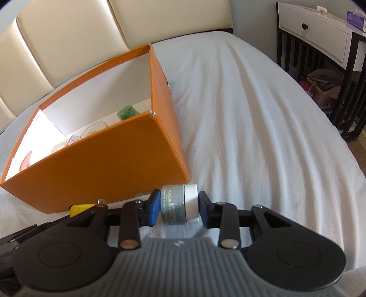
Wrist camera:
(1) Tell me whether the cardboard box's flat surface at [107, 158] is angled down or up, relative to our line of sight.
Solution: down
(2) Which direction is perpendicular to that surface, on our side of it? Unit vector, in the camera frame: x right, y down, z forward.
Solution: [0.15, 0.75, -0.64]
